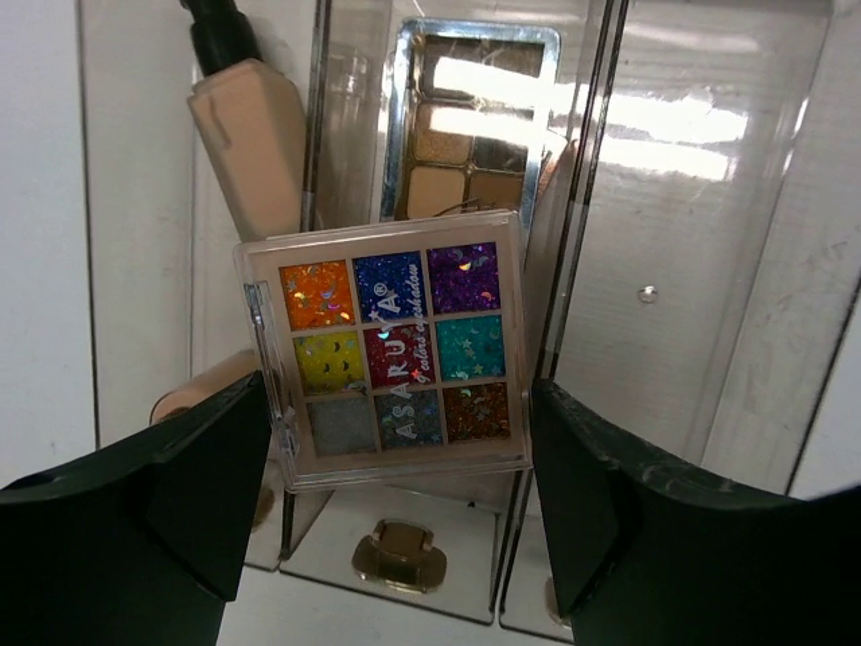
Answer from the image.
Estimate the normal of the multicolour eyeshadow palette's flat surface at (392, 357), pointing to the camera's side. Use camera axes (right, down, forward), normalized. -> x=0.03, y=0.21, z=-0.98
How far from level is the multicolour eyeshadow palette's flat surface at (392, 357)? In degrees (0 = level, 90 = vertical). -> 11 deg
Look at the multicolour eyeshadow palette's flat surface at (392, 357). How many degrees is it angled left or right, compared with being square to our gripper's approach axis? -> 1 deg right
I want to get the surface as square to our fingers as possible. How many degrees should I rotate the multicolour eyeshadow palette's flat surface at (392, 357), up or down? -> turn it 38 deg down
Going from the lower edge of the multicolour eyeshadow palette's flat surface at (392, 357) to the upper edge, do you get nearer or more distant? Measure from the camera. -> nearer
